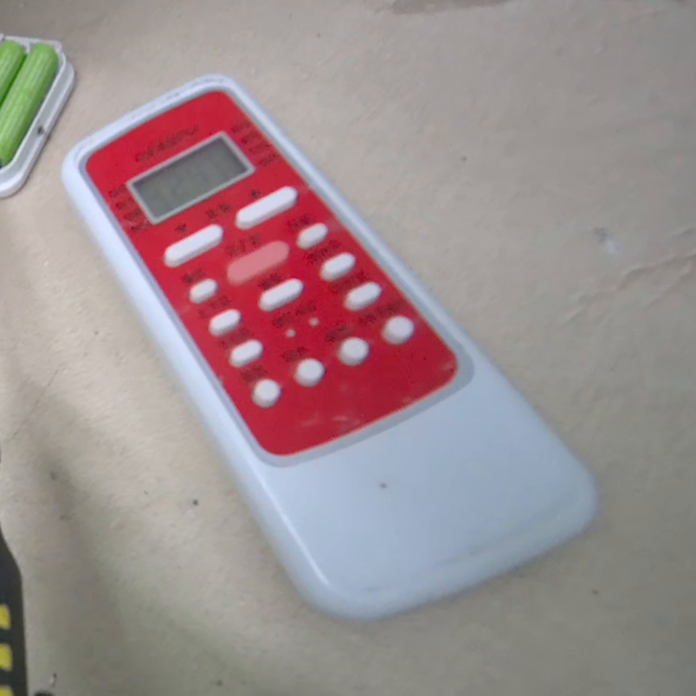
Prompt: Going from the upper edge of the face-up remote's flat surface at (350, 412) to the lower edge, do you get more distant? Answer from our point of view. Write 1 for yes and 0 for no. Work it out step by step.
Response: Normal (right, down, forward): (0.24, -0.45, -0.86)
Result: 0

